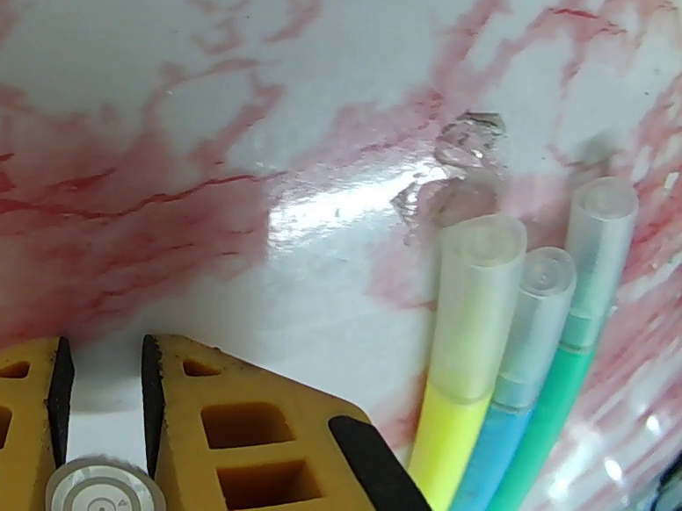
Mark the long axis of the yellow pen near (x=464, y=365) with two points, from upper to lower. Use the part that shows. (x=486, y=214) and (x=424, y=509)
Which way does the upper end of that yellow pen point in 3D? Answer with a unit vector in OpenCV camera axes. (-0.05, -0.85, -0.53)
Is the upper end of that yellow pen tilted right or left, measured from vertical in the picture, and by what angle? 12 degrees right
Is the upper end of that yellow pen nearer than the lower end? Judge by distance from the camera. yep
